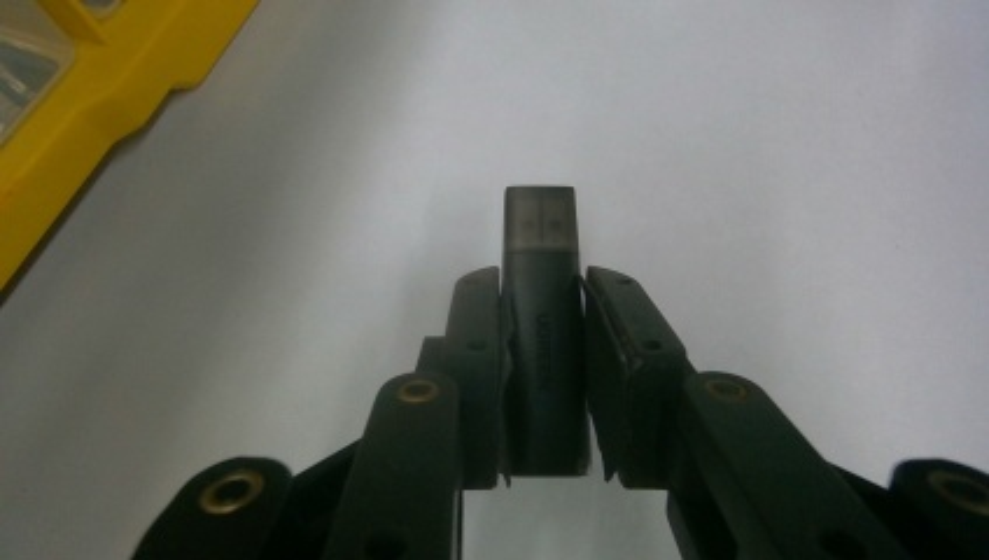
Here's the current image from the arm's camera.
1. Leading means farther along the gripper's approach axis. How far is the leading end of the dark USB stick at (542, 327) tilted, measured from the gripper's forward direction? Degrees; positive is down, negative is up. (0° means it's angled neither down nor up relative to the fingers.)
-52
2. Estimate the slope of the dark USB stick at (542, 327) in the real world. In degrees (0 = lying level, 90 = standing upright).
1 deg
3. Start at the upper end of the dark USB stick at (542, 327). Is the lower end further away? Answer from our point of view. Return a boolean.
false
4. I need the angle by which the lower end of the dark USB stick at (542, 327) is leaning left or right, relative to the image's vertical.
right by 1 deg
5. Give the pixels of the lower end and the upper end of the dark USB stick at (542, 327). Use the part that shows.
(545, 474) and (539, 186)
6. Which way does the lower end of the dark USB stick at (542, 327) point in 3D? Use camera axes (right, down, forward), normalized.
(-0.01, 0.94, -0.35)
